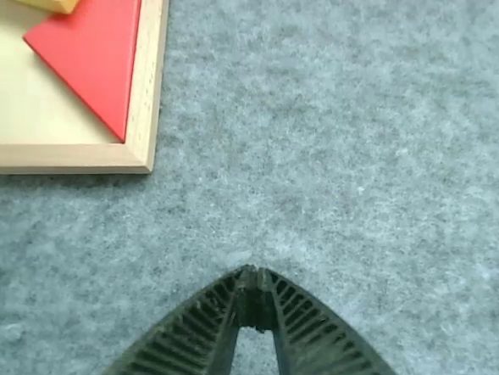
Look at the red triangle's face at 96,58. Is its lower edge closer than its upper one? Yep
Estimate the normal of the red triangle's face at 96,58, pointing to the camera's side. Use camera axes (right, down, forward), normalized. (-0.04, -0.30, -0.95)
